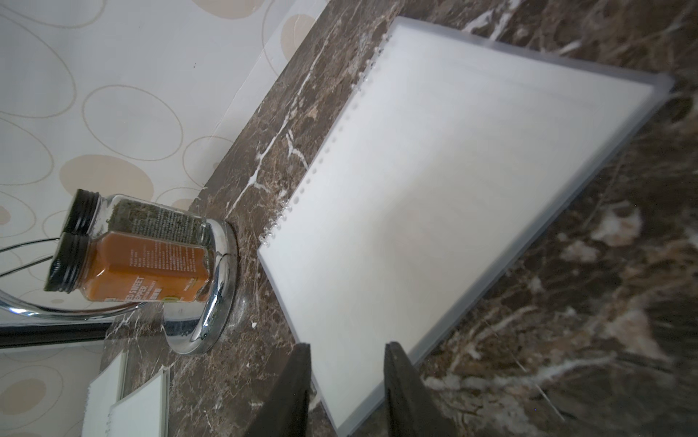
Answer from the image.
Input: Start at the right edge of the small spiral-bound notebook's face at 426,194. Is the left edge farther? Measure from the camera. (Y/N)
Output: Y
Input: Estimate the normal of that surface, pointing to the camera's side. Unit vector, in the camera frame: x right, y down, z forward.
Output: [-0.61, -0.25, -0.75]
